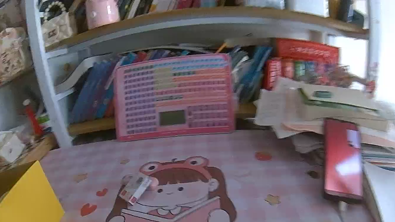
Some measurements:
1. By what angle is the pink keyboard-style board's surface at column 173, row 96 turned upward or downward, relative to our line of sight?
up by 10°
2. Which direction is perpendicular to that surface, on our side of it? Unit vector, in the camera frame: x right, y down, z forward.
(-0.06, -0.10, -0.99)
